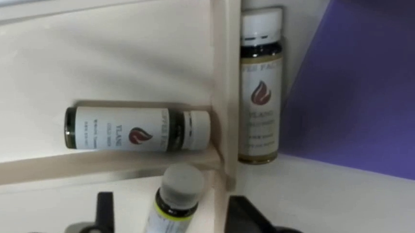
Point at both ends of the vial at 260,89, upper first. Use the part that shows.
265,8 and 256,164
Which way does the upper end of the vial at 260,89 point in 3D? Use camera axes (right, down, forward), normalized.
(-0.03, -0.95, -0.31)
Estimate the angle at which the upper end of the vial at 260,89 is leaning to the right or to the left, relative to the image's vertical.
3 degrees right
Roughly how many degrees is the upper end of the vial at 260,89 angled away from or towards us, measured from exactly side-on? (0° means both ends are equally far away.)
15 degrees towards
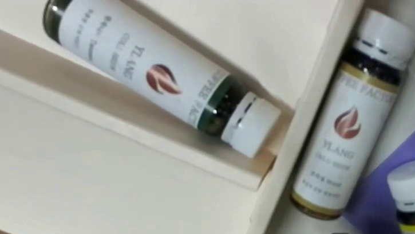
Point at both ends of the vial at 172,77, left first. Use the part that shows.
47,2 and 268,134
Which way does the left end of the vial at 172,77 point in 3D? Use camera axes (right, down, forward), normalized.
(-0.85, -0.50, 0.15)
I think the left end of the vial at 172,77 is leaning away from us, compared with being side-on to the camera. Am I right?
Yes
